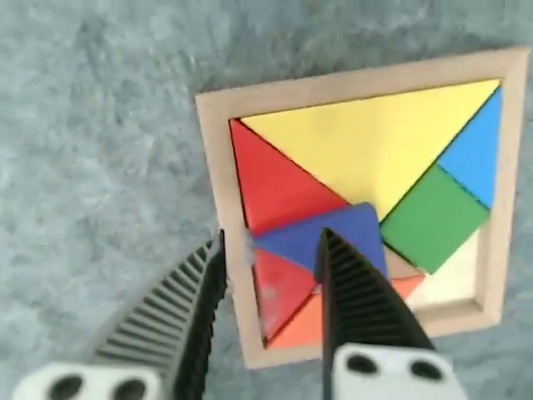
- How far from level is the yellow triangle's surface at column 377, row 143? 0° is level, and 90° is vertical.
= 2°
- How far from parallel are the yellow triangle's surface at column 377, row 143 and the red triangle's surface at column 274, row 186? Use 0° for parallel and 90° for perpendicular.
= 3°
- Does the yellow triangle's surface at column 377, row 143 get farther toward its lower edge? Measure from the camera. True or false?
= true
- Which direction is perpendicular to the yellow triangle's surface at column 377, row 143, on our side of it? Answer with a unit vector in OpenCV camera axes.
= [0.04, 0.35, -0.94]
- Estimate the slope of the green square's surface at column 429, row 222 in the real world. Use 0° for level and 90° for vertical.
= 1°
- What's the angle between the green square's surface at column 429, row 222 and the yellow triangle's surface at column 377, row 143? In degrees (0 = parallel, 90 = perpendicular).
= 2°
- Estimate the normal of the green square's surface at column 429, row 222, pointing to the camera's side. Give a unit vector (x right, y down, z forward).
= [0.02, 0.32, -0.95]
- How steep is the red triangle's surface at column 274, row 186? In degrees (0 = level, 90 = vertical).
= 2°
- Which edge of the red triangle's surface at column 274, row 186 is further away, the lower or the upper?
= the lower edge
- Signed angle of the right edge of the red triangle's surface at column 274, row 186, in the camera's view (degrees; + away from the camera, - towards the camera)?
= 4
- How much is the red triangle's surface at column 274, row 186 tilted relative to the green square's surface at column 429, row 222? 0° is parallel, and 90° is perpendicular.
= 2°
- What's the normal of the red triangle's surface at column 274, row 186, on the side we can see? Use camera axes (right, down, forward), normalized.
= [0.05, 0.31, -0.95]
